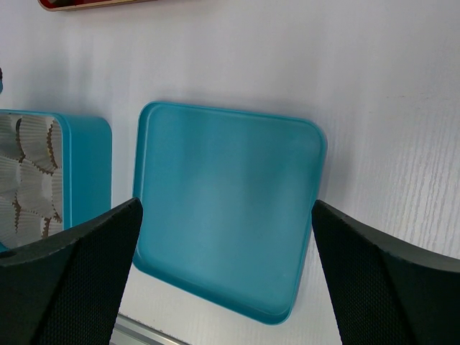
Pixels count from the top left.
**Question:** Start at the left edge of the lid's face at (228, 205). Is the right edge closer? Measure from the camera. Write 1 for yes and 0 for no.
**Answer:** 1

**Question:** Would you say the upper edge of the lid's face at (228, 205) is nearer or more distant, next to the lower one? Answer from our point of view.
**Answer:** nearer

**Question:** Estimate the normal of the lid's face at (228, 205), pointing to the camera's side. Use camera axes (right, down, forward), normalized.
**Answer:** [-0.40, 0.10, -0.91]

